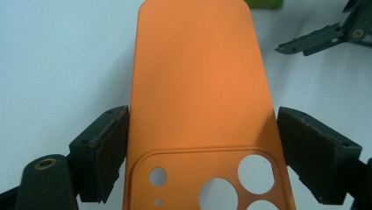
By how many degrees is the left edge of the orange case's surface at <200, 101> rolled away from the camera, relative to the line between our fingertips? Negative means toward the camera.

-2

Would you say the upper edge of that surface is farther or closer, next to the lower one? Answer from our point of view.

farther

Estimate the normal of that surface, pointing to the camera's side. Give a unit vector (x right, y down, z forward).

x=0.04, y=-0.38, z=-0.92

